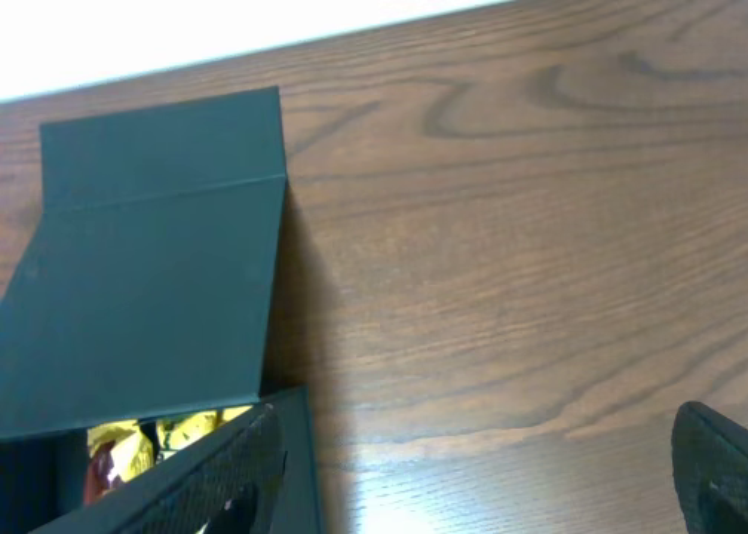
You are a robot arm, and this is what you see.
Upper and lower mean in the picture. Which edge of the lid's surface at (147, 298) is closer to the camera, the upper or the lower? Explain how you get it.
Normal (right, down, forward): (-0.25, -0.54, -0.80)
Result: the lower edge
